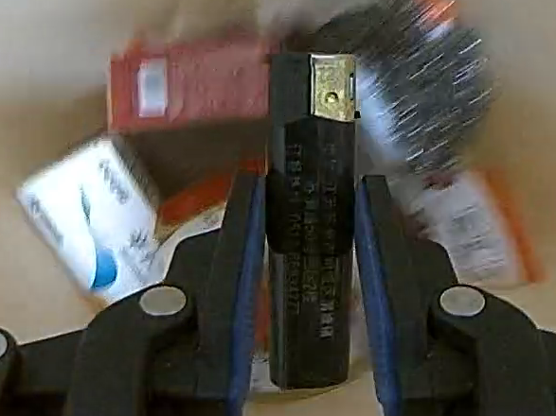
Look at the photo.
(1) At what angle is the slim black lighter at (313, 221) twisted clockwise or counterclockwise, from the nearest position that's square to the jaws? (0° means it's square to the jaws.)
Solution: Counterclockwise by 1°
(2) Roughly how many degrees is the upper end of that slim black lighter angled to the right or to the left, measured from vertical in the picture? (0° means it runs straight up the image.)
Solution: To the left by 1°
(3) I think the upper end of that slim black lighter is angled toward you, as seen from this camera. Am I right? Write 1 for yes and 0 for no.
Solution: 1
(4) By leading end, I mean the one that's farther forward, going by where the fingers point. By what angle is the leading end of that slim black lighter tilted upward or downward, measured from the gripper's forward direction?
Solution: Upward by 73°
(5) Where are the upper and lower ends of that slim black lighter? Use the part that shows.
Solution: (311, 50) and (314, 391)
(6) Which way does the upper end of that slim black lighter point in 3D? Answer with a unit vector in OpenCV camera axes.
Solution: [-0.02, -0.97, -0.25]
